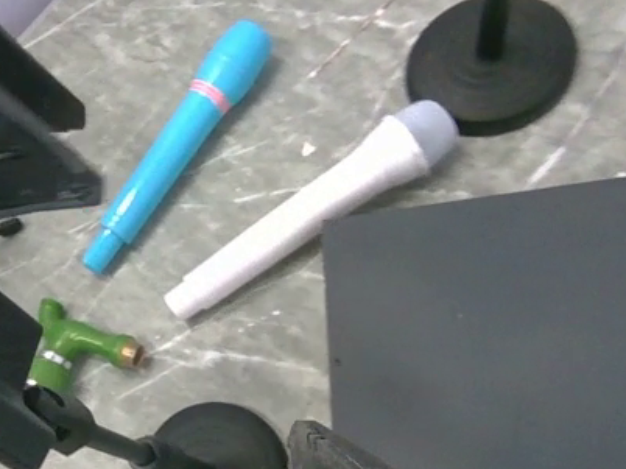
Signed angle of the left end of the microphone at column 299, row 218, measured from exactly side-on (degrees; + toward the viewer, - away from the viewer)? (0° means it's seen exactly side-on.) -2
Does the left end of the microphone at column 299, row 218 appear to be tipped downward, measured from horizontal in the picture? Yes
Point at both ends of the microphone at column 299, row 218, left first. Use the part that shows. column 171, row 311 and column 448, row 112
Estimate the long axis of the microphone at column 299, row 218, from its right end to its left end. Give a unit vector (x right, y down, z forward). [-0.81, 0.58, 0.02]
